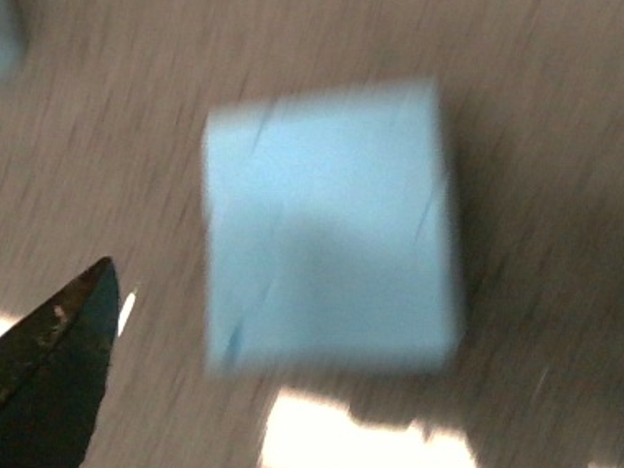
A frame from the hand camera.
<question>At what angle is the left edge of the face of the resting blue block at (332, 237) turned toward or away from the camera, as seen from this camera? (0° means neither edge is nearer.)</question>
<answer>away by 15°</answer>
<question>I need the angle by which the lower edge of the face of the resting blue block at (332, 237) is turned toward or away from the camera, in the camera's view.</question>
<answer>toward by 4°</answer>
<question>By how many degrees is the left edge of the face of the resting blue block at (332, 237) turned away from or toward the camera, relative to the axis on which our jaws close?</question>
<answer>away by 17°</answer>
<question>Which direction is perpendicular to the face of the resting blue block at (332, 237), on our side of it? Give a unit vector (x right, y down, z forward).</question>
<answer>(-0.28, -0.08, -0.96)</answer>
